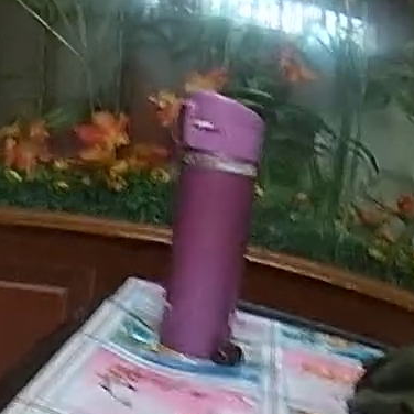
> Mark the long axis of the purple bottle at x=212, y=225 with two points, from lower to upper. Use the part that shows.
x=192, y=357 and x=226, y=95
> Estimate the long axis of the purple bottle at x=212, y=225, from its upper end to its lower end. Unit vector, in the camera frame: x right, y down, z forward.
[-0.16, 0.98, 0.09]
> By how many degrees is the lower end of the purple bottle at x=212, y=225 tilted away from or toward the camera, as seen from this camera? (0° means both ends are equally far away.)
Away by 7°
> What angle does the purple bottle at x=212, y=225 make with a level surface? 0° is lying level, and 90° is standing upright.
87°
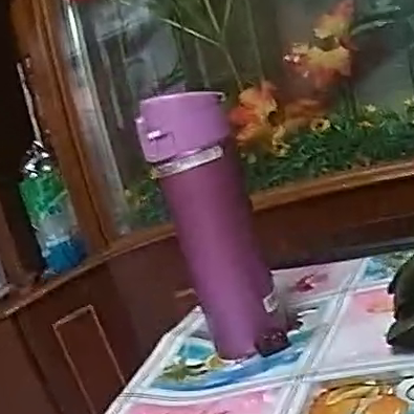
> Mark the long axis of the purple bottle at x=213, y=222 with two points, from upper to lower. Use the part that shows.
x=178, y=86 and x=256, y=359
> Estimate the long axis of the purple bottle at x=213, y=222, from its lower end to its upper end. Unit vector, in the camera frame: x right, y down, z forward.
[-0.31, -0.94, -0.14]
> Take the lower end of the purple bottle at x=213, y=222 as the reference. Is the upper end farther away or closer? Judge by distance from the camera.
Closer
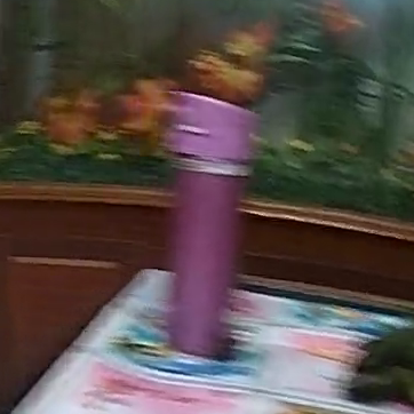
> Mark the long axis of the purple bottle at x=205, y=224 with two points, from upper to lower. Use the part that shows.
x=212, y=93 and x=199, y=357
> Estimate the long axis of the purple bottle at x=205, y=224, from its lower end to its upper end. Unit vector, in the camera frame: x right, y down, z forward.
[0.05, -0.98, -0.19]
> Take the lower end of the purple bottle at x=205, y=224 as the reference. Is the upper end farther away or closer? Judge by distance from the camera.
Closer
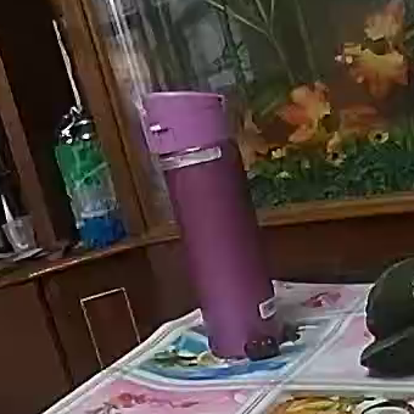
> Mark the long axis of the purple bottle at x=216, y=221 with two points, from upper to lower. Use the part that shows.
x=177, y=87 and x=251, y=358
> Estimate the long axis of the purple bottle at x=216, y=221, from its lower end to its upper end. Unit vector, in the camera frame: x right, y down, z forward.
[-0.25, -0.96, -0.11]
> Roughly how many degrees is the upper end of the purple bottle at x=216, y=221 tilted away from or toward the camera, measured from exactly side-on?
Toward by 8°
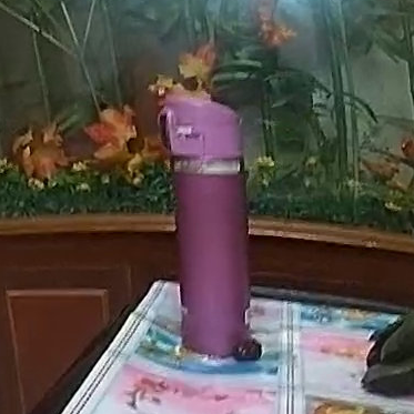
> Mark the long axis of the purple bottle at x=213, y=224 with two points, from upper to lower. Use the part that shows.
x=198, y=91 and x=219, y=358
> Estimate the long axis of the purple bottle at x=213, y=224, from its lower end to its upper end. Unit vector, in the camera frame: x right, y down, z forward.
[-0.04, -0.99, -0.15]
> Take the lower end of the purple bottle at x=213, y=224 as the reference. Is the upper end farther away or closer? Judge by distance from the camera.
Closer
